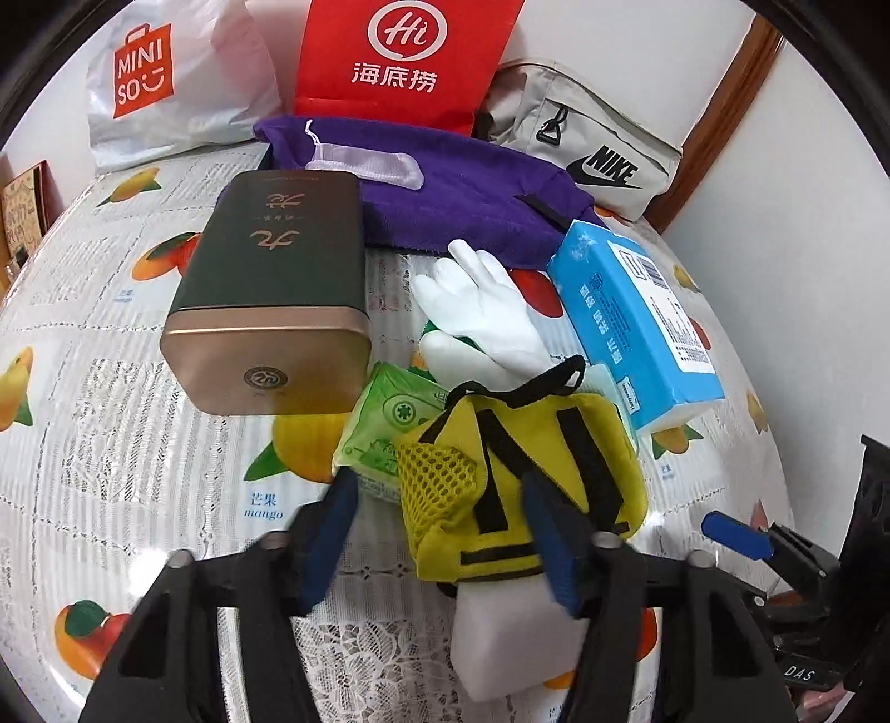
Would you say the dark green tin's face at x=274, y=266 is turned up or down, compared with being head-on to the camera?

Up

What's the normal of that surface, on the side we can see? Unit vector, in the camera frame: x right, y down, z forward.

[0.30, -0.54, -0.79]

